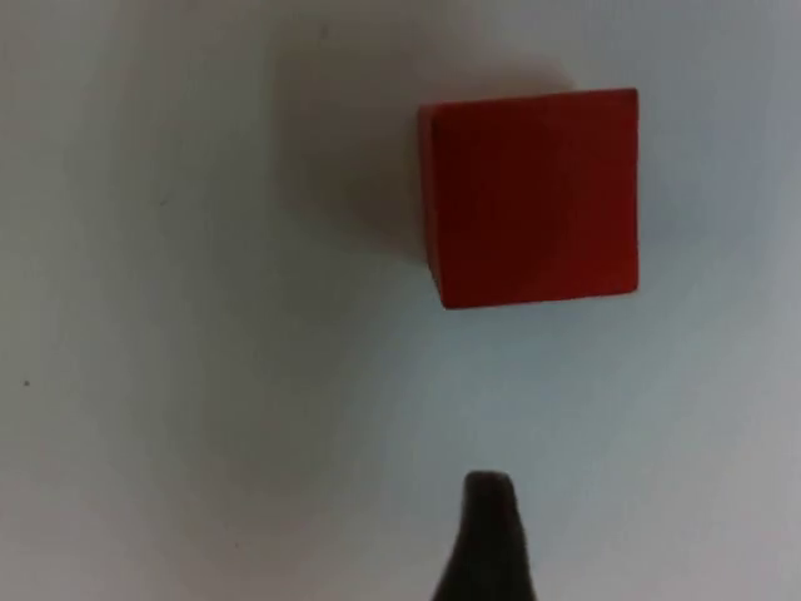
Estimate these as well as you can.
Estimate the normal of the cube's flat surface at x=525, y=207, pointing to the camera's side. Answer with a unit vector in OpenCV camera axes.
x=0.01, y=0.18, z=-0.98

